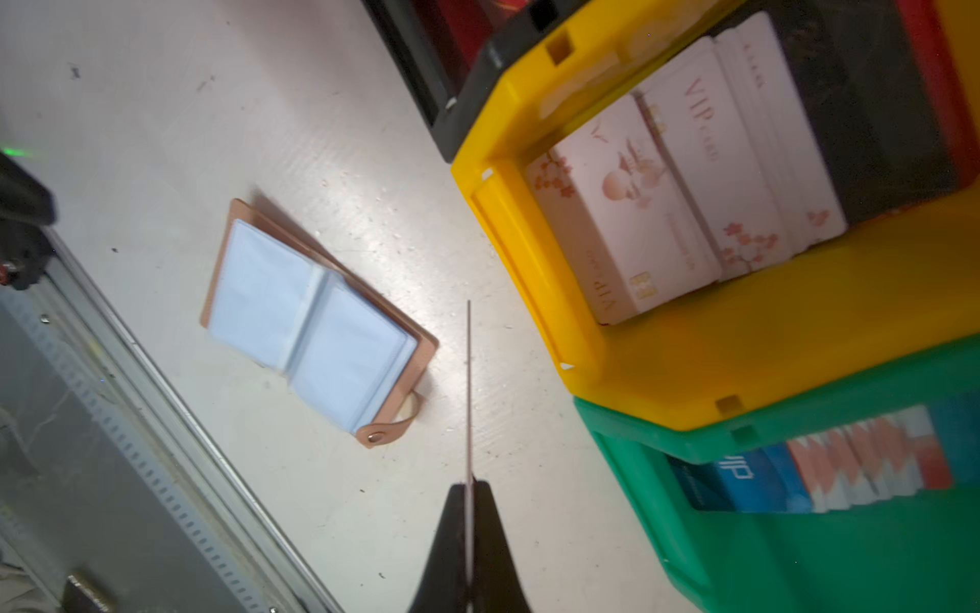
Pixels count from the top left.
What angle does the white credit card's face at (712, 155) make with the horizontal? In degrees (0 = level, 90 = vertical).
8°
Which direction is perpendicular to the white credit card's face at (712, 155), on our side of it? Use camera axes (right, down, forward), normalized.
(-0.32, 0.37, -0.87)
